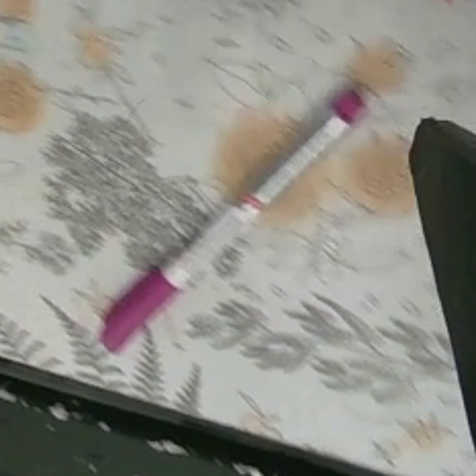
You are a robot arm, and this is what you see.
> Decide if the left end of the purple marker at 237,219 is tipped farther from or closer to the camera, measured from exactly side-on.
Farther from the camera.
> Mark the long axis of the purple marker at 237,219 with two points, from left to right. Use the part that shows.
102,342 and 366,99
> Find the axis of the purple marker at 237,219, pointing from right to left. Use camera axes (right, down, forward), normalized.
(-0.67, 0.59, 0.45)
